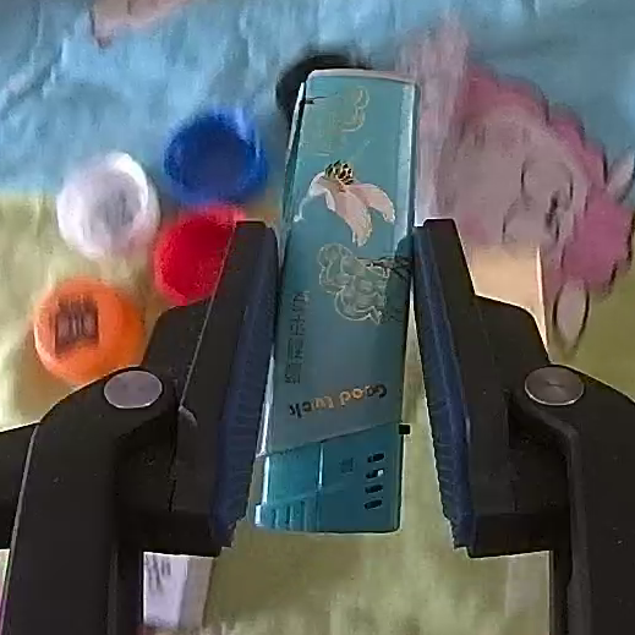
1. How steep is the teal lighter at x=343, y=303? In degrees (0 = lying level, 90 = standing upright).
10 degrees
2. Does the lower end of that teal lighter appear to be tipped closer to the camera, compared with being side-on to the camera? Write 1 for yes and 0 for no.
1
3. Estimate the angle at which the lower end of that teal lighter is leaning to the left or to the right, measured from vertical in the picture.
to the left by 5 degrees
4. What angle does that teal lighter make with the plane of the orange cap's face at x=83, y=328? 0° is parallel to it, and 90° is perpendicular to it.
9 degrees
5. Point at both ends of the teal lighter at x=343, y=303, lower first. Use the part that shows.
x=323, y=533 and x=362, y=70
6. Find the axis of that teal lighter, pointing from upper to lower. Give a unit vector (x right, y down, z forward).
x=-0.09, y=0.98, z=-0.15
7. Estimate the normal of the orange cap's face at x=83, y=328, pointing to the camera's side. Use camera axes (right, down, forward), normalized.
x=-0.21, y=-0.32, z=-0.92
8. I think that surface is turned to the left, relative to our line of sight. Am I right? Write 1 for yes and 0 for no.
1
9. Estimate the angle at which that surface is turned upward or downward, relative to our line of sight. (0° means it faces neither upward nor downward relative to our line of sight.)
upward by 21 degrees
